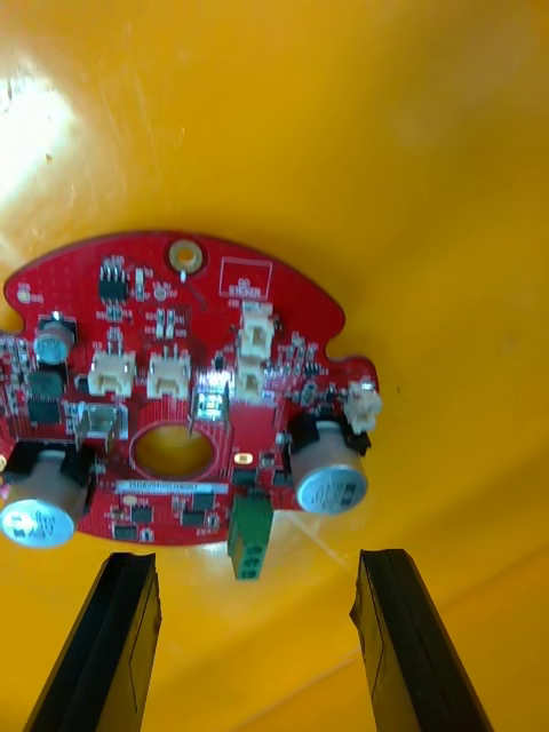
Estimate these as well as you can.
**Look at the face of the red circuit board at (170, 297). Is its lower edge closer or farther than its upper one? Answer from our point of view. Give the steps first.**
Normal (right, down, forward): [0.10, 0.55, -0.83]
Result: Farther

